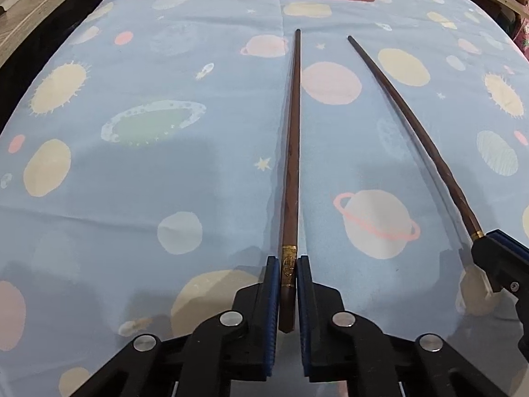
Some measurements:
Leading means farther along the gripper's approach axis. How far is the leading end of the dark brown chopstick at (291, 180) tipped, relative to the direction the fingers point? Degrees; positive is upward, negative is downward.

44

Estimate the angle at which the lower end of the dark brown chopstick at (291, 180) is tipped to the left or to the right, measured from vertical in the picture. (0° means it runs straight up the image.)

2 degrees to the left

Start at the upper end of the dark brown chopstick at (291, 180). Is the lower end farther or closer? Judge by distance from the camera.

closer

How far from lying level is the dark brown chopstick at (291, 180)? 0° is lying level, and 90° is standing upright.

3 degrees

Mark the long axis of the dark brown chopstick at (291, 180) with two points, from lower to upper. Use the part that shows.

(285, 332) and (297, 29)

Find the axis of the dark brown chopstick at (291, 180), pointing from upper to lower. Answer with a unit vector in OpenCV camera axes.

x=-0.08, y=0.88, z=-0.47

